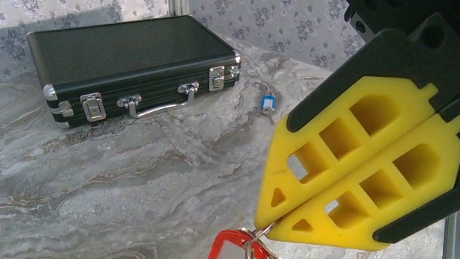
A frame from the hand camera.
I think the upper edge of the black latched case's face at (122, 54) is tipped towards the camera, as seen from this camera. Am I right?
No.

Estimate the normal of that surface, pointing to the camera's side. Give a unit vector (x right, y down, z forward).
(0.07, -0.79, -0.61)

